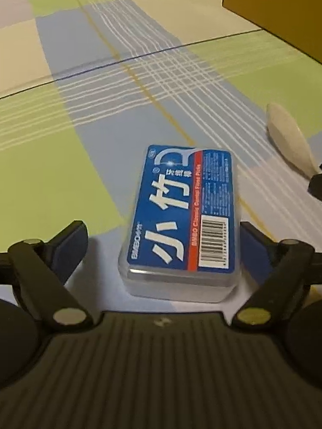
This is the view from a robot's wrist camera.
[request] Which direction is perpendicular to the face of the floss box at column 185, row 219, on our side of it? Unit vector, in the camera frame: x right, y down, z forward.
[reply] [0.04, -0.53, -0.85]
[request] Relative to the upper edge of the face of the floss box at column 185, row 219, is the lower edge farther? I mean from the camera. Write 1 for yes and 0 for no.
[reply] 0
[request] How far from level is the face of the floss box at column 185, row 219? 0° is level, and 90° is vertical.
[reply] 1°.
